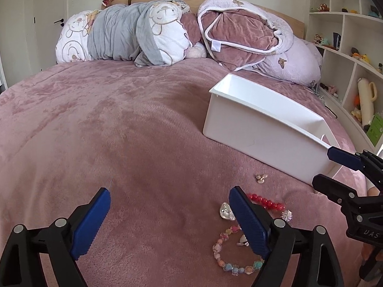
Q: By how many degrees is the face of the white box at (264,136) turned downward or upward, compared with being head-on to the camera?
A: Downward by 34 degrees.
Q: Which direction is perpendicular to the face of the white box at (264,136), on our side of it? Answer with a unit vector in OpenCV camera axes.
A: (-0.42, 0.59, -0.69)
